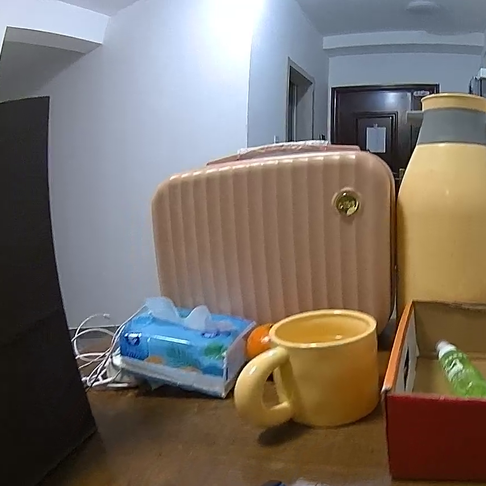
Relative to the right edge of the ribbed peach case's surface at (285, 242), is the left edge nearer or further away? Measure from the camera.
Further away
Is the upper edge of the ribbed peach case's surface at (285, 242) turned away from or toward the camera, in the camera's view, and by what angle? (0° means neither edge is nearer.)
7 degrees toward
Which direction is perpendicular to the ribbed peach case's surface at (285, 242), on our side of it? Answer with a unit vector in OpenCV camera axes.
(-0.36, 0.13, -0.93)
